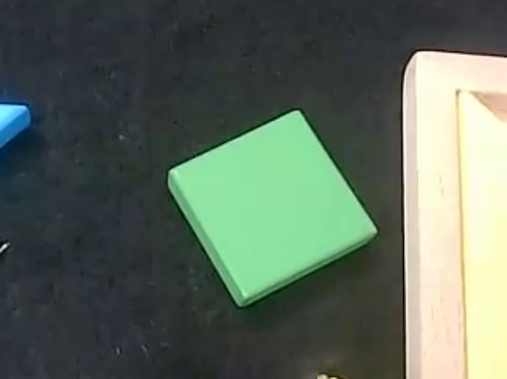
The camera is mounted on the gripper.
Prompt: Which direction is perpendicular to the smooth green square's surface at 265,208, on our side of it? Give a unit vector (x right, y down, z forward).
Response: [0.18, -0.38, -0.91]

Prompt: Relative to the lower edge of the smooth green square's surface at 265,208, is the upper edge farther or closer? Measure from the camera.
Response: farther

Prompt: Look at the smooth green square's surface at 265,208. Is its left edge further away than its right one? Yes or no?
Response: no

